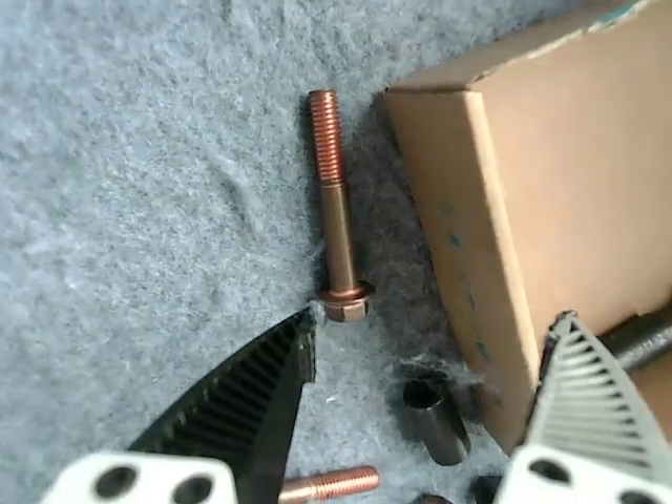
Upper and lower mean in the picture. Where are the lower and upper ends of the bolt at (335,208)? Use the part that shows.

(347,321) and (321,90)

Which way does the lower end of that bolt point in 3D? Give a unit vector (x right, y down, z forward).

x=0.11, y=0.95, z=0.28

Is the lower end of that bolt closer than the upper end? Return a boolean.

false

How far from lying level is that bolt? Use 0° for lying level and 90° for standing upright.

3°

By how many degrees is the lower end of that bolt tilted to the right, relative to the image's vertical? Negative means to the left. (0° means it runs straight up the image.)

6

